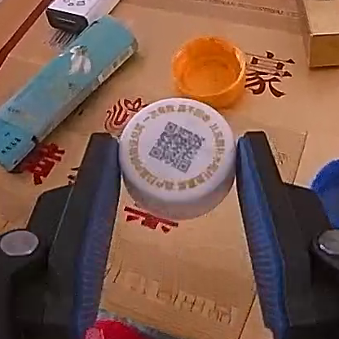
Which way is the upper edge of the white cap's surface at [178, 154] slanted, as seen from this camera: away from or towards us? away
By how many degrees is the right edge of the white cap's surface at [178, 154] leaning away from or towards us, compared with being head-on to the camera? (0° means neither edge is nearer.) towards by 3°
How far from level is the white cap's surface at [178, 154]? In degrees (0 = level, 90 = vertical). 11°
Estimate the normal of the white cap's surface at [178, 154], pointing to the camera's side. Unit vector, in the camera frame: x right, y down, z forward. (-0.06, -0.33, -0.94)
